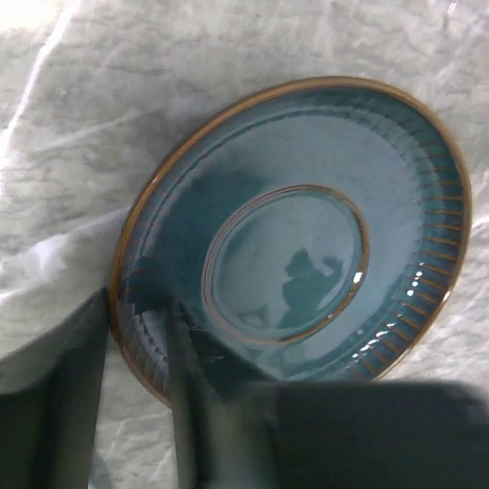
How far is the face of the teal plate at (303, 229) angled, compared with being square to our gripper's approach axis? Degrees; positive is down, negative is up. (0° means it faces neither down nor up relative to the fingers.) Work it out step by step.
Normal (right, down, forward): x=0.37, y=0.39, z=-0.85
Fingers: x=-0.13, y=-0.76, z=0.64
Result: -26
